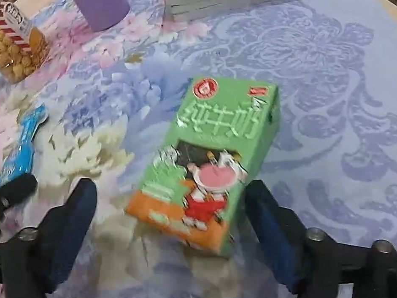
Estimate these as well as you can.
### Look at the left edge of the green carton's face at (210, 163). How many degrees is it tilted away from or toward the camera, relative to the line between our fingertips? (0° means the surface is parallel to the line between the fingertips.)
away from the camera by 24°

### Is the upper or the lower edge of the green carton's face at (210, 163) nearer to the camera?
the lower edge

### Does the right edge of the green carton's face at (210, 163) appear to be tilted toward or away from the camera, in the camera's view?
toward the camera

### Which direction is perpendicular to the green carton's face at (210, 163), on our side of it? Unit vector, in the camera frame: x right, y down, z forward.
[-0.31, -0.43, -0.85]

